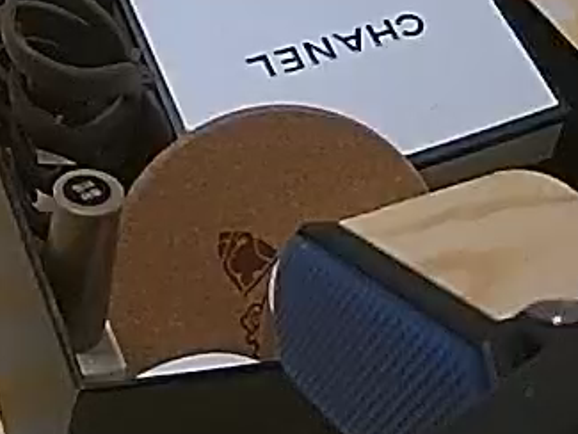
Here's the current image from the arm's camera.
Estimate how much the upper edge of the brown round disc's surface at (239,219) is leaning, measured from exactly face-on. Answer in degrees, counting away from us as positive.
3
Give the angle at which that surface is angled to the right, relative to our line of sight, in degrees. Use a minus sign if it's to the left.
15
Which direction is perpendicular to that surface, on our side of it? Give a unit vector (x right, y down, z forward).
(0.29, -0.05, -0.96)
